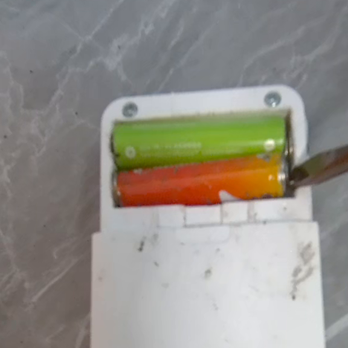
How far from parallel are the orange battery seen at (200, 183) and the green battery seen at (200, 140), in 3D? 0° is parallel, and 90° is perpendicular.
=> 2°
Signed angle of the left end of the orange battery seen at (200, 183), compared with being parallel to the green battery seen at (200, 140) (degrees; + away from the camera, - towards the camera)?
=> 2
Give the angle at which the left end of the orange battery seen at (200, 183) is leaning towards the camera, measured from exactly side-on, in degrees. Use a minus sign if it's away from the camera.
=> -7
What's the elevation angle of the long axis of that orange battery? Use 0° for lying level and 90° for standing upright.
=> 10°
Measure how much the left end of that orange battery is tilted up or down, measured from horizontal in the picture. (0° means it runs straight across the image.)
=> down by 6°
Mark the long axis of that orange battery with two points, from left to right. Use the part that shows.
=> (114, 192) and (286, 175)
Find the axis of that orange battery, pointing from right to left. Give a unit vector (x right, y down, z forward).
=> x=-0.98, y=0.11, z=0.17
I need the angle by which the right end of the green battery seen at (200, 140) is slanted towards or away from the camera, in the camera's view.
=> towards by 4°
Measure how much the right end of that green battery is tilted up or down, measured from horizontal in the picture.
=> up by 6°
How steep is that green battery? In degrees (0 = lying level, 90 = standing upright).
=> 12°
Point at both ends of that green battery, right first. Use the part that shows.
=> (287, 130) and (112, 149)
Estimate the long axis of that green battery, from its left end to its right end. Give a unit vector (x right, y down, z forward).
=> x=0.99, y=-0.11, z=-0.13
